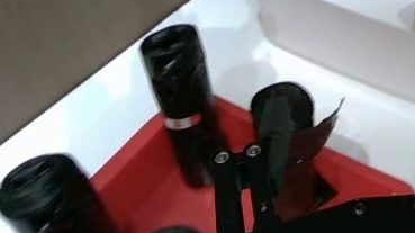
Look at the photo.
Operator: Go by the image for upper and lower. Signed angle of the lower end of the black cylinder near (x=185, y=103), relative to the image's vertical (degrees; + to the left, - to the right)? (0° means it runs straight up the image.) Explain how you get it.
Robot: Ends: lower (x=204, y=185); upper (x=167, y=27)
Result: -13
